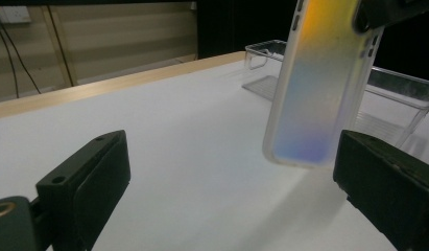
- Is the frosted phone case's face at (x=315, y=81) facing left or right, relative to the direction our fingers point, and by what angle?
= Right by 11 deg.
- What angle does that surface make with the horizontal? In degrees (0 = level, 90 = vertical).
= 62 deg.
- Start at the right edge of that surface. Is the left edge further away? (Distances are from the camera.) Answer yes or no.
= No.
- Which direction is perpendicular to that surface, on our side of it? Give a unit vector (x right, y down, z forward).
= (0.22, 0.12, -0.97)
